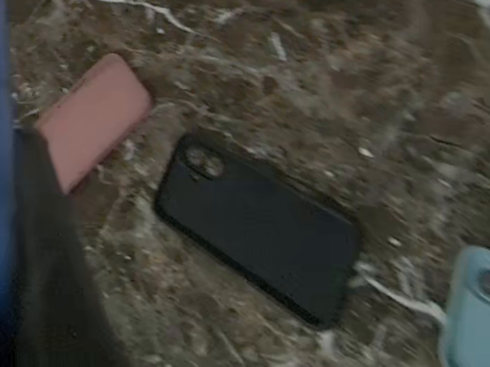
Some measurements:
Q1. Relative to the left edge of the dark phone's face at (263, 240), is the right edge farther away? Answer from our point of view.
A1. no

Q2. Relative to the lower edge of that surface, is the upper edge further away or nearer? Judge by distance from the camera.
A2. further away

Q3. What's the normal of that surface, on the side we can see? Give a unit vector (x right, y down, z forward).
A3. [-0.34, -0.33, -0.88]

